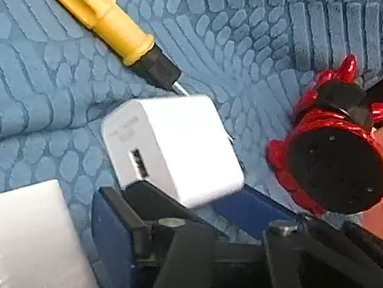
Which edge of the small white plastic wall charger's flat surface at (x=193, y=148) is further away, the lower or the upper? the upper edge
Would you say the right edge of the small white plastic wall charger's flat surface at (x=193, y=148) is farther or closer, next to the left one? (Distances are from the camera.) farther
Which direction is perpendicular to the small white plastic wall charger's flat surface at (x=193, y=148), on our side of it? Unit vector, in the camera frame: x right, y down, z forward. [0.71, -0.37, -0.60]
